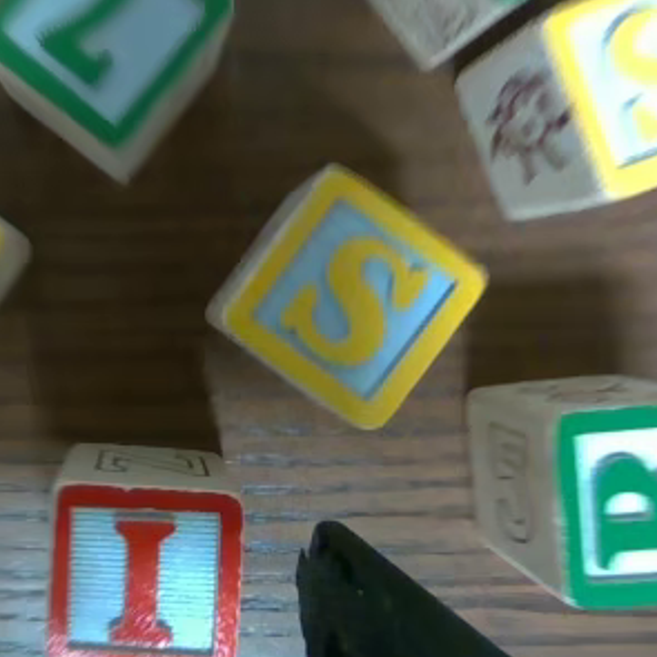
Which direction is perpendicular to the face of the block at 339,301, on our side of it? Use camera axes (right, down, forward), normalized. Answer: [0.23, 0.03, -0.97]
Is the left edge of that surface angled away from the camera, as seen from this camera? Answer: No
